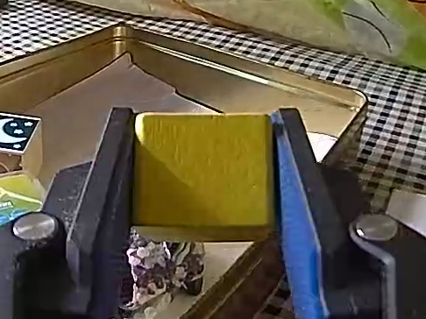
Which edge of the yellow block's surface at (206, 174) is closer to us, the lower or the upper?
lower
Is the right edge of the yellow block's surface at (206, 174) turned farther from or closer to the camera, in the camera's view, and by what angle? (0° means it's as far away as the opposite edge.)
0 deg
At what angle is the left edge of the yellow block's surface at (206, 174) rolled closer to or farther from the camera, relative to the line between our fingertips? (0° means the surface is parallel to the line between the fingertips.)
1 deg farther
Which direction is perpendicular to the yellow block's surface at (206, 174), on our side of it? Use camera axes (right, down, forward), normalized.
[0.01, -0.27, -0.96]
